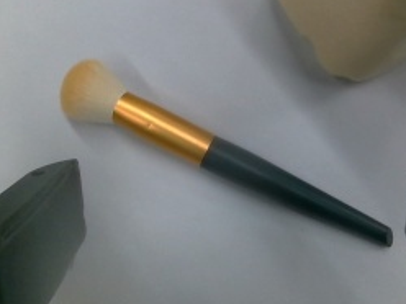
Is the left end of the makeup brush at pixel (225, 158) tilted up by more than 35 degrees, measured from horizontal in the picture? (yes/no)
No
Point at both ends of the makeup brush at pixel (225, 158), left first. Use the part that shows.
(64, 79) and (392, 240)
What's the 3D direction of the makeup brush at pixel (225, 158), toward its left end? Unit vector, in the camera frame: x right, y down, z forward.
[-0.90, -0.44, 0.00]
